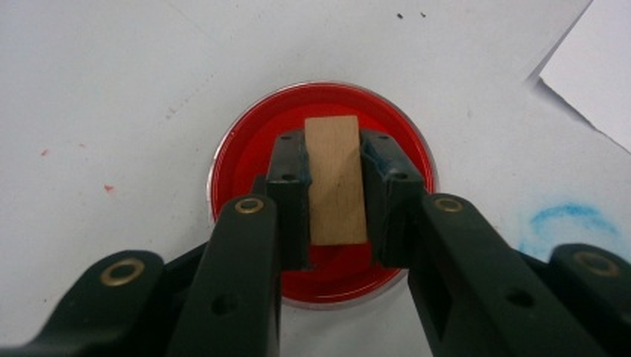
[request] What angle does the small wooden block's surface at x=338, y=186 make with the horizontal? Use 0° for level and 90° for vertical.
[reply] 8°.
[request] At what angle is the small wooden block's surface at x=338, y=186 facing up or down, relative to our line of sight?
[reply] 2° up.
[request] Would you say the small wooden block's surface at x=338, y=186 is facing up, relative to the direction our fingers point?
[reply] Yes.
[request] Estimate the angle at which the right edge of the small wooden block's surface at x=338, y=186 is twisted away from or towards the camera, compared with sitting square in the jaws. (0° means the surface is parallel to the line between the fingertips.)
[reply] 1° away.
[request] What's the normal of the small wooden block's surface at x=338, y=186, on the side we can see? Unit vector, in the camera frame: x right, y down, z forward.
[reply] (0.02, -0.05, -1.00)
